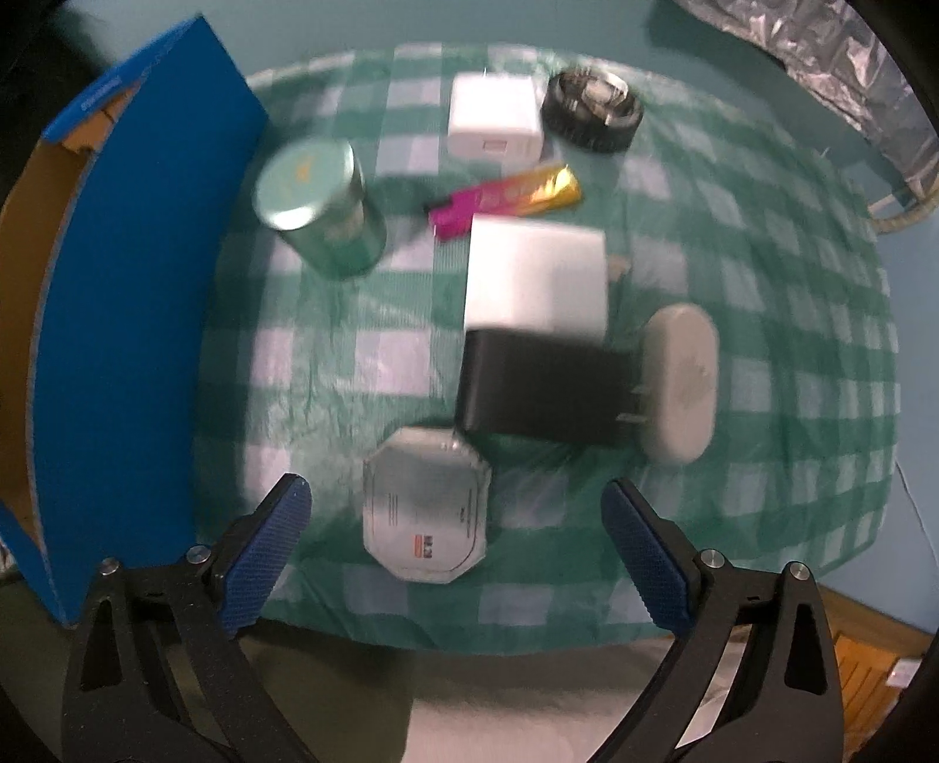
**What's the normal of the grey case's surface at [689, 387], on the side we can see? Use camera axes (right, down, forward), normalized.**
[0.02, -0.09, -1.00]

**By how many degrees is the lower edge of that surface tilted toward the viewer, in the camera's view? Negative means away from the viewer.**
5

